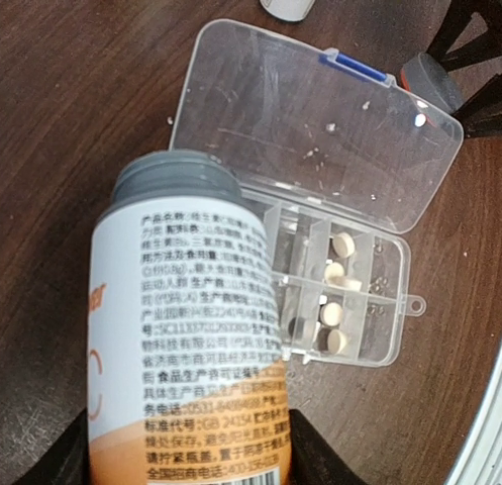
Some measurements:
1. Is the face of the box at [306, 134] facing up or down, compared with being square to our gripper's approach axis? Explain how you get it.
Normal (right, down, forward): (0.06, 0.69, -0.72)
Fingers: (-0.16, -0.38, 0.91)
Result: Down
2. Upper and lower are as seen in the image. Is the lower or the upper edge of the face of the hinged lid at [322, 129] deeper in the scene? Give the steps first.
Normal (right, down, forward): (0.05, 0.69, -0.72)
Result: The lower edge
